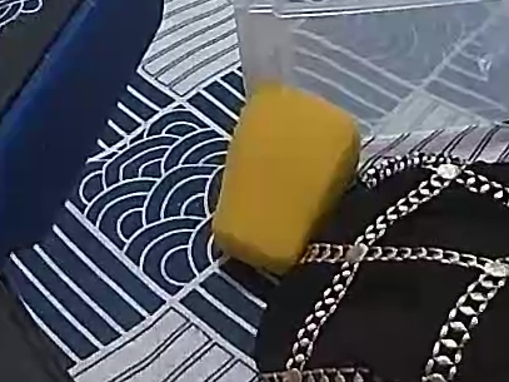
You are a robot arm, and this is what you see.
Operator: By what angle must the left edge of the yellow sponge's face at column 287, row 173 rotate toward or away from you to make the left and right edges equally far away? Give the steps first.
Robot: Normal (right, down, forward): x=-0.06, y=-0.37, z=-0.93
Result: turn it toward me by 1 degree
